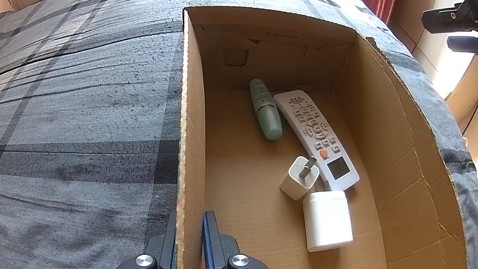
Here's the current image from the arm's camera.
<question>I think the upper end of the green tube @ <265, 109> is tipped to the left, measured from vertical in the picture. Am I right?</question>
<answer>yes</answer>
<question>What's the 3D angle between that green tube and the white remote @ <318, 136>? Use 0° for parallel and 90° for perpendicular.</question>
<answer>19°</answer>
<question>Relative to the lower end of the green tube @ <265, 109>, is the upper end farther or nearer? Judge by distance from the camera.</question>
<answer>farther</answer>
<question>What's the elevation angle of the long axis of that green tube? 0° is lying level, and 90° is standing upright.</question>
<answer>1°</answer>
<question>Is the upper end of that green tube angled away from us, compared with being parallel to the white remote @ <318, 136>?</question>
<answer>yes</answer>
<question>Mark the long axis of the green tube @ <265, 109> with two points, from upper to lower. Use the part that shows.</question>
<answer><254, 78> and <275, 140></answer>
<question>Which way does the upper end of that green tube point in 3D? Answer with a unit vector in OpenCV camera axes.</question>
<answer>[-0.16, -0.82, 0.55]</answer>
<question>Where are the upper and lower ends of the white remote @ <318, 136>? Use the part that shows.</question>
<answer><282, 88> and <348, 188></answer>
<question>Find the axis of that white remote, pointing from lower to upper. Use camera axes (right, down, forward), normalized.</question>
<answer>[-0.46, -0.78, 0.41]</answer>
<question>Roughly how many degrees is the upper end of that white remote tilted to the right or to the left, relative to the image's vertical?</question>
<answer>left by 34°</answer>
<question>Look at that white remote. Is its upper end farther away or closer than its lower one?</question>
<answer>farther away</answer>
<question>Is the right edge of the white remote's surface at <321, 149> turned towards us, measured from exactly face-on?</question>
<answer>no</answer>
